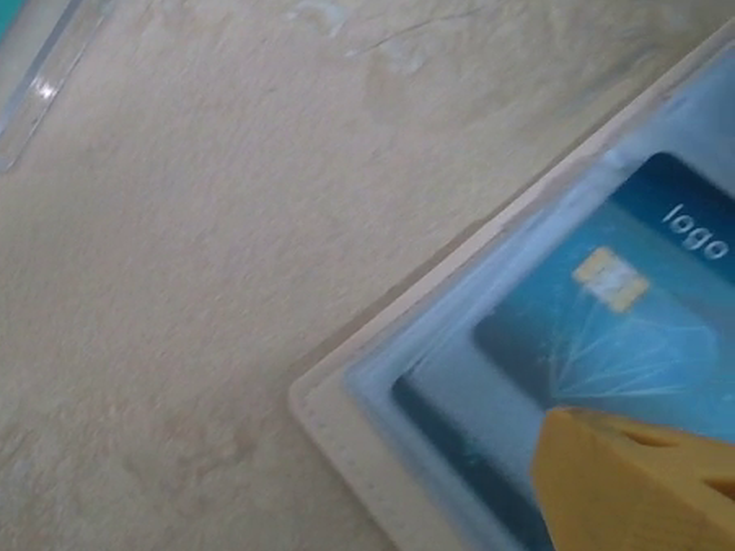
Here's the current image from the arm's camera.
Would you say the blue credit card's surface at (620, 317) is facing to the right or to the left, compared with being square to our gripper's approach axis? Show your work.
Normal (right, down, forward): (-0.06, -0.11, -0.99)
Fingers: (-0.21, -0.52, 0.83)
Result: Left.
